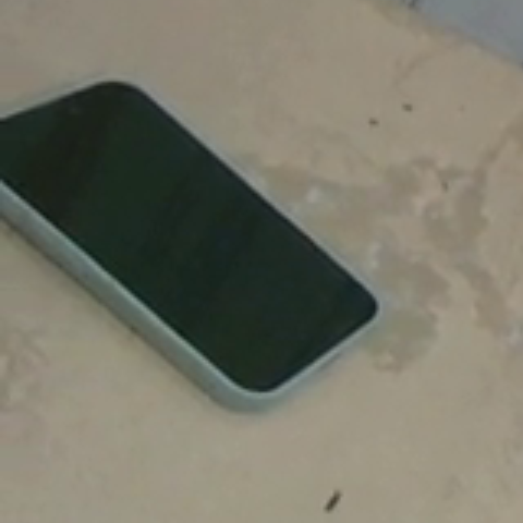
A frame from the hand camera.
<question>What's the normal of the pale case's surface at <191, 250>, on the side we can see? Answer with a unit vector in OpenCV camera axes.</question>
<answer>(0.31, -0.59, -0.75)</answer>
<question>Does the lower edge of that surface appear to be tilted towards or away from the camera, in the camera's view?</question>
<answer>Towards the camera</answer>
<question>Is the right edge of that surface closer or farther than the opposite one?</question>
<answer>Farther</answer>
